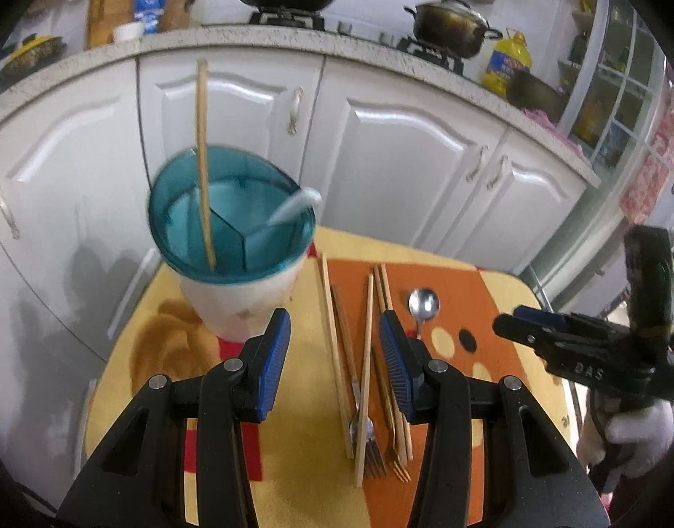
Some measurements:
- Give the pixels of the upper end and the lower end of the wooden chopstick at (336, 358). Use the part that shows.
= (323, 255) and (350, 458)
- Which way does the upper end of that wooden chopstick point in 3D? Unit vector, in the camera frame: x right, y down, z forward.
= x=-0.13, y=-0.77, z=0.62
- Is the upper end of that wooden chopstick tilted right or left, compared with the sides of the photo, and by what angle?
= Left by 8°
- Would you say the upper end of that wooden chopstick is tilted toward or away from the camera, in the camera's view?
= Away
